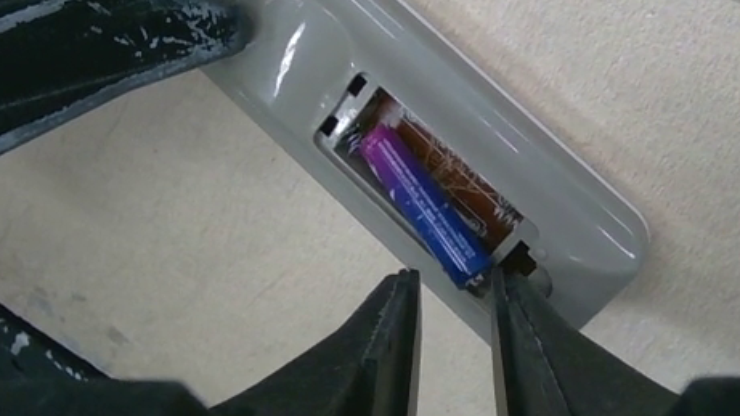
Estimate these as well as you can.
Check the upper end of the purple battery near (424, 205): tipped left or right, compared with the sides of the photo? Left.
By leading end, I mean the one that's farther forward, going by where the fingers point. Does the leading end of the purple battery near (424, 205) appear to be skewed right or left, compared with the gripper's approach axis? Left.
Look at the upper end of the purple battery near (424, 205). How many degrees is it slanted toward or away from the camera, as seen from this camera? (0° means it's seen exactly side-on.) Away from the camera by 7°.
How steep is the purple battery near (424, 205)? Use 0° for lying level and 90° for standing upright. 5°.
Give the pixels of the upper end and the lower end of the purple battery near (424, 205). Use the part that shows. (368, 131) and (480, 279)
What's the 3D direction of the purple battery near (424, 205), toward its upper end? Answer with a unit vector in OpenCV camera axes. [-0.59, -0.79, 0.16]
